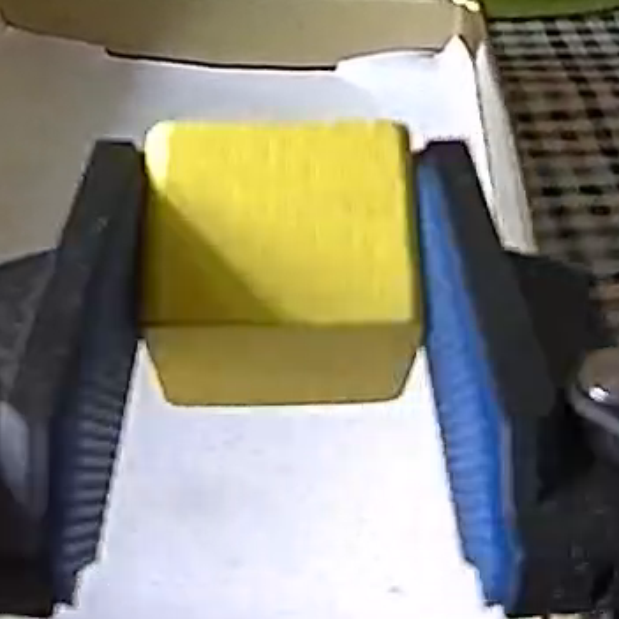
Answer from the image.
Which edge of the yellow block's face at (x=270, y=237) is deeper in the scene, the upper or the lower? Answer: upper
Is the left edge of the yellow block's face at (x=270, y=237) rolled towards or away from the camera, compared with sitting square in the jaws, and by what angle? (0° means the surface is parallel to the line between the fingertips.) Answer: away by 1 degree
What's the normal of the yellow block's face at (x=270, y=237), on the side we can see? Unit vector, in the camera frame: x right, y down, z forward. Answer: x=0.02, y=-0.19, z=-0.98
